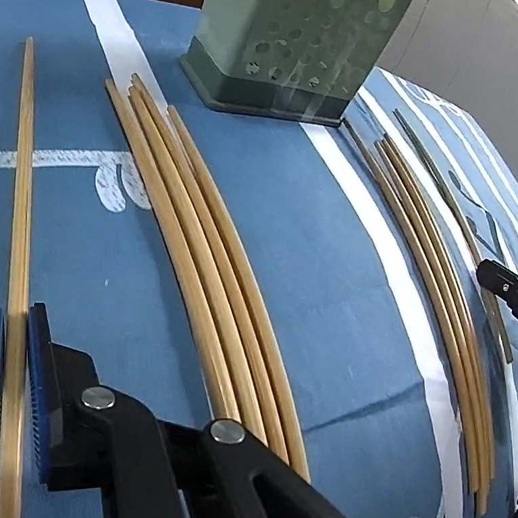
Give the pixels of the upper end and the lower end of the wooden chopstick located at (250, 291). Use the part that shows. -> (168, 107) and (302, 483)
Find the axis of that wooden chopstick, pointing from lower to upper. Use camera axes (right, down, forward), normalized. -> [-0.38, -0.84, 0.40]
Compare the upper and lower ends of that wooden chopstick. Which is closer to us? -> the lower end
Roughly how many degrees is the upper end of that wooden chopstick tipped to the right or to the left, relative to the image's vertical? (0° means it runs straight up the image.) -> to the left by 20 deg
